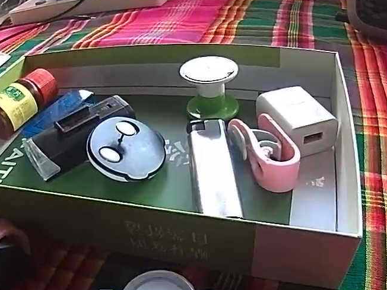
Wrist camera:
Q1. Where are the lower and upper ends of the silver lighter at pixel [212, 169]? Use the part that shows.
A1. [218, 220] and [205, 118]

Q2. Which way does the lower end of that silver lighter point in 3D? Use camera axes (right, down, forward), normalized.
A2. [0.05, 0.62, -0.78]

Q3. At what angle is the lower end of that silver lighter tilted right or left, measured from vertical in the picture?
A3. 7° right

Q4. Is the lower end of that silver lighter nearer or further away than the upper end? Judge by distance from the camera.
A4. nearer

